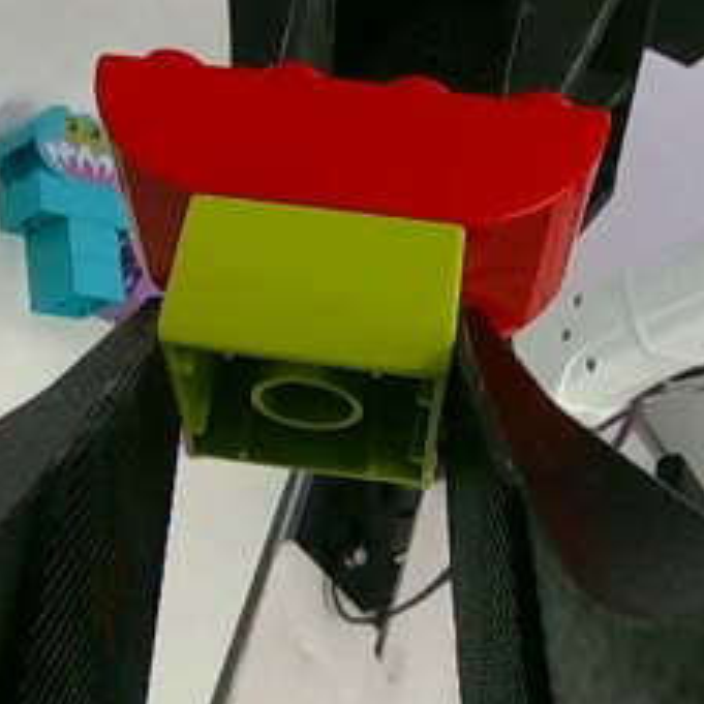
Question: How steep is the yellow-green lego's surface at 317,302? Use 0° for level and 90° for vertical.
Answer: 53 degrees.

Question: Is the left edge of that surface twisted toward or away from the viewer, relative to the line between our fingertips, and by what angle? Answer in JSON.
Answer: {"direction": "toward", "degrees": 1}

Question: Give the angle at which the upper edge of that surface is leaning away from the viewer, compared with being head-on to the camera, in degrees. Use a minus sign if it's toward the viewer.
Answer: 24

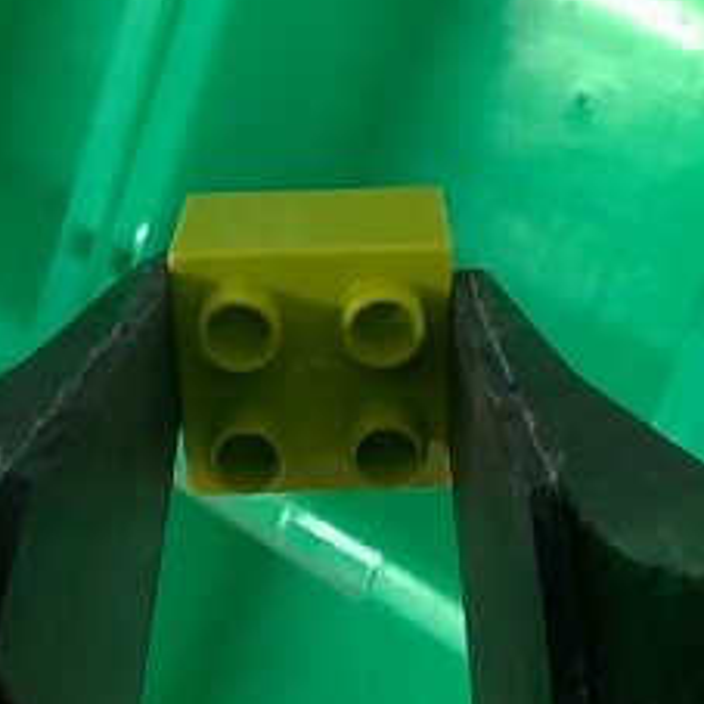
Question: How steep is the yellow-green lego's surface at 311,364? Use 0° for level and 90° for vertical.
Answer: 29 degrees.

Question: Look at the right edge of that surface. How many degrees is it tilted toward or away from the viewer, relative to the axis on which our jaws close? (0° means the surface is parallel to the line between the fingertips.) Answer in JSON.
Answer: {"direction": "none", "degrees": 0}

